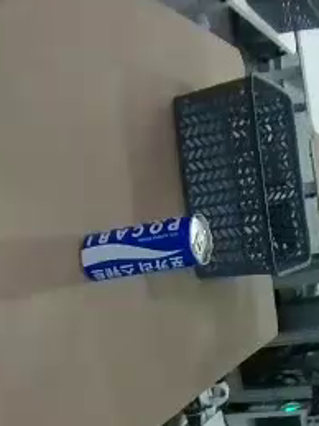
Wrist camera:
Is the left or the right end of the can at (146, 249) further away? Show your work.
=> Ends: left (81, 258); right (212, 240)
Axis, right to left (right, down, forward): (-0.87, 0.13, 0.48)
Result: the left end
